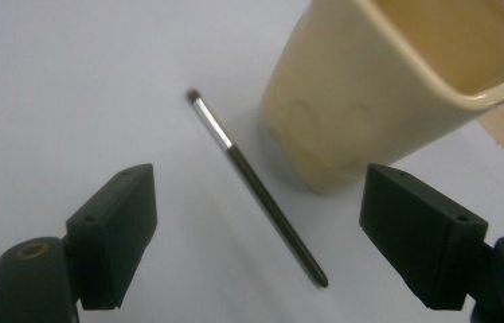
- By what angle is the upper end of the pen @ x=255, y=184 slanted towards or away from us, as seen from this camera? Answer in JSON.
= {"direction": "away", "degrees": 9}
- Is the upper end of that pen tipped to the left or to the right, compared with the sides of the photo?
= left
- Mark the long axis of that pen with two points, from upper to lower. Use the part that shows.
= x=190, y=90 and x=325, y=287
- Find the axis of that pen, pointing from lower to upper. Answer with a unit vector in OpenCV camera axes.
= x=-0.56, y=-0.80, z=0.20
